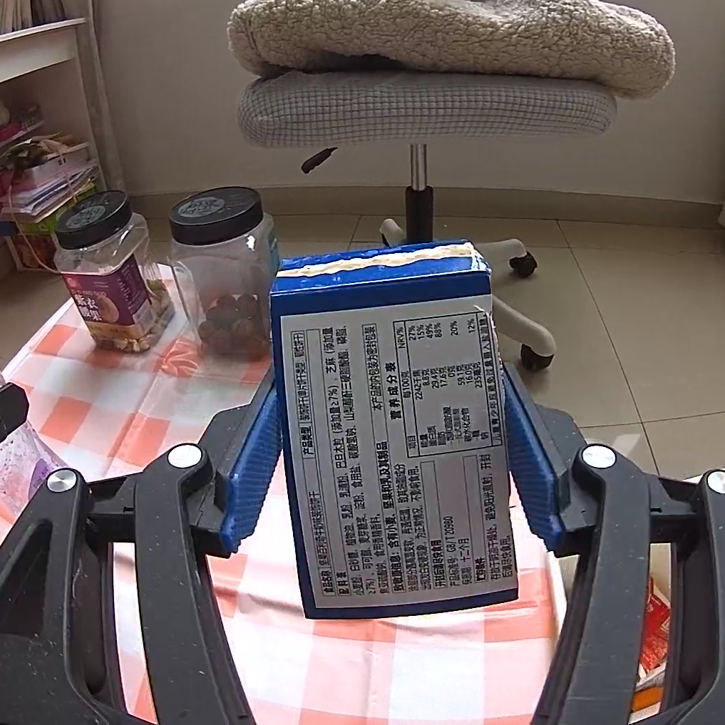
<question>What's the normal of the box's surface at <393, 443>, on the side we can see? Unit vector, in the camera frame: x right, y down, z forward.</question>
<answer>(-0.05, -0.06, -1.00)</answer>
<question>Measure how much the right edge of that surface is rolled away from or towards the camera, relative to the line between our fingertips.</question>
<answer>1 degree away</answer>
